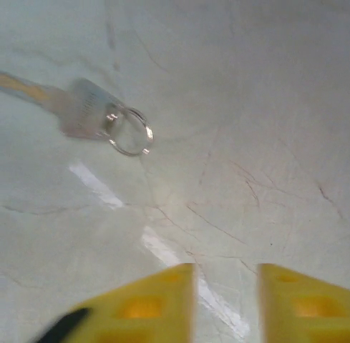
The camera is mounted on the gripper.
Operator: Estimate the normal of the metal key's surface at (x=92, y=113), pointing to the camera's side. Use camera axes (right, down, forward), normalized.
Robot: [-0.05, 0.23, -0.97]
